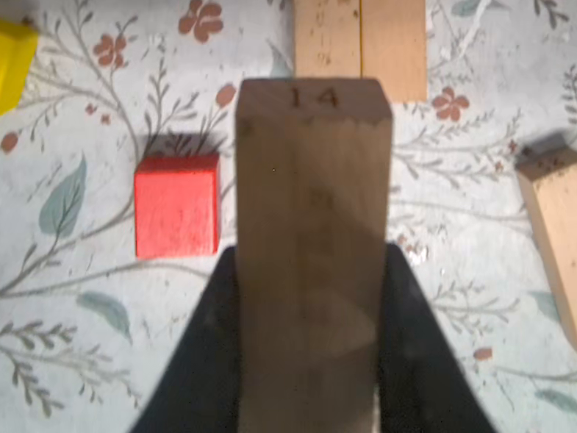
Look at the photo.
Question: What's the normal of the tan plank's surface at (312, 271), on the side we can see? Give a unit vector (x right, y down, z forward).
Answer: x=-0.04, y=0.57, z=-0.82

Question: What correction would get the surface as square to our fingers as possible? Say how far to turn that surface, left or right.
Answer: turn it 1 degree right

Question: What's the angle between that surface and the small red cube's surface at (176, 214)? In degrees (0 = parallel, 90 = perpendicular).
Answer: 10 degrees

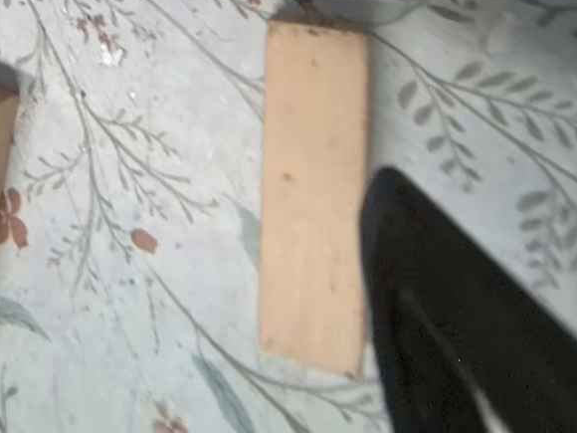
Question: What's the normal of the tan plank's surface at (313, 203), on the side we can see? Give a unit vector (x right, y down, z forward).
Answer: x=-0.18, y=0.36, z=-0.91

